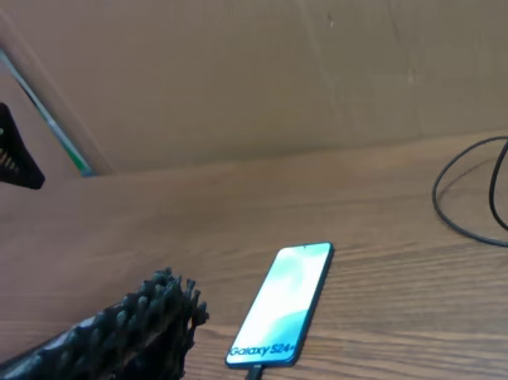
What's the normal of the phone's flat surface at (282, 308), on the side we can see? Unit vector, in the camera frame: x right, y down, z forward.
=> [-0.43, -0.79, -0.43]
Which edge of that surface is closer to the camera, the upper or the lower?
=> the lower edge
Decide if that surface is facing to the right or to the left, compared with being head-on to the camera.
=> to the left
